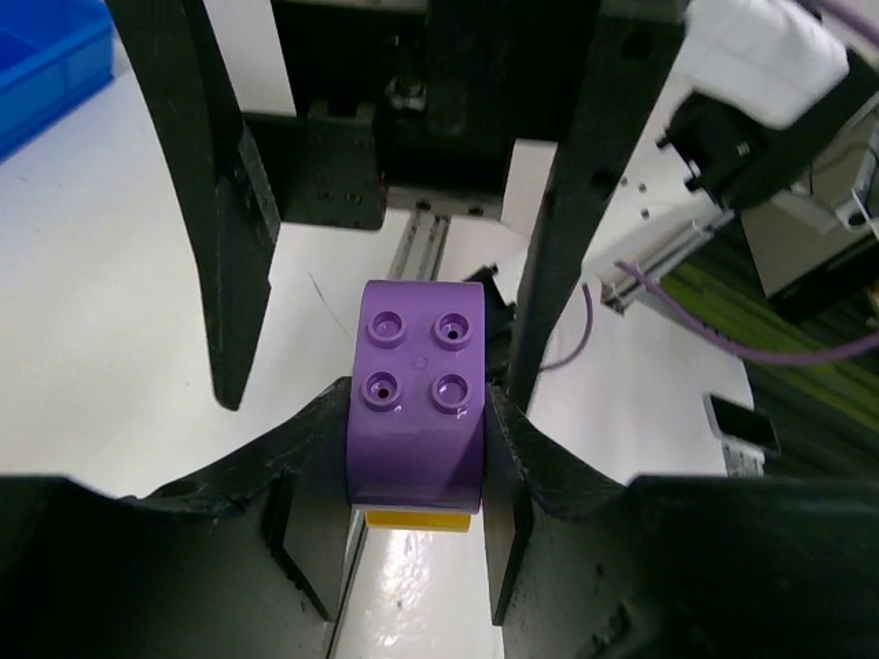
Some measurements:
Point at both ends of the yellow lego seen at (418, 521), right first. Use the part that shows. (471, 524) and (364, 518)
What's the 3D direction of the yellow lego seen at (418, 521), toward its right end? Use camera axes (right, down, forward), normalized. (1.00, 0.03, -0.07)
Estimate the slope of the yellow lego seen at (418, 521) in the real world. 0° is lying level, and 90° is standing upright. 29°
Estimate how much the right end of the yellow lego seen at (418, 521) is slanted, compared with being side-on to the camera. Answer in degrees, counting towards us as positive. 5
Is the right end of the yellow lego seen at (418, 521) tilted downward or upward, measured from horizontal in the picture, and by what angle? 3° down
